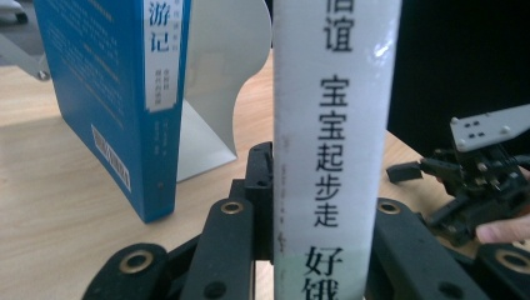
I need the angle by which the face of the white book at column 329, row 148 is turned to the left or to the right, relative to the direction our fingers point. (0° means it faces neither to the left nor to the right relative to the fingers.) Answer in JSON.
{"direction": "left", "degrees": 4}

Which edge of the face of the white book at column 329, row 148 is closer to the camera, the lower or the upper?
The upper edge

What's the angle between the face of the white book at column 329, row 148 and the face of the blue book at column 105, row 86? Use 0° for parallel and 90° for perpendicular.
38 deg

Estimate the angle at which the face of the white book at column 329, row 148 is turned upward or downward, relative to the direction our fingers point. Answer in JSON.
{"direction": "down", "degrees": 2}

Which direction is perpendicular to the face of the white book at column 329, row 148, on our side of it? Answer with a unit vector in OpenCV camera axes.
[-0.07, 0.33, -0.94]

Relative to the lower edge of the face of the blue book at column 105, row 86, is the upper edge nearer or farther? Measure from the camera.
Nearer

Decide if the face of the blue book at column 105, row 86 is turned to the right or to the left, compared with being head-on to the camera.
Left

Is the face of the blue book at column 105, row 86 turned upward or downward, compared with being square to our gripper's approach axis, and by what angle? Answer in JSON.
{"direction": "down", "degrees": 10}

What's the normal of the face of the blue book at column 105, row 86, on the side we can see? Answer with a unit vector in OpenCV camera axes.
[-0.66, 0.35, -0.67]

